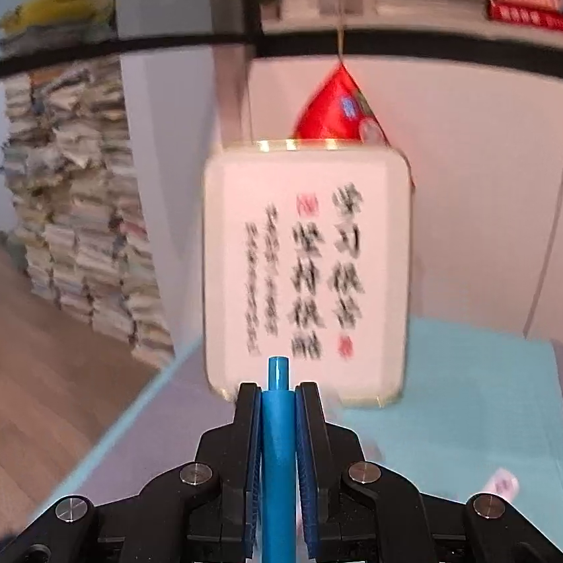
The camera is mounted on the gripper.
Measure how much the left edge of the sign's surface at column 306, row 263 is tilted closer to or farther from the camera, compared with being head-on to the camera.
farther by 4 degrees

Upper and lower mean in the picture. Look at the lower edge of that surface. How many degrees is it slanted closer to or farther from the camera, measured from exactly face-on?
farther by 3 degrees

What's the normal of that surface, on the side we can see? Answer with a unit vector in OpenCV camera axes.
x=-0.14, y=0.09, z=-0.99

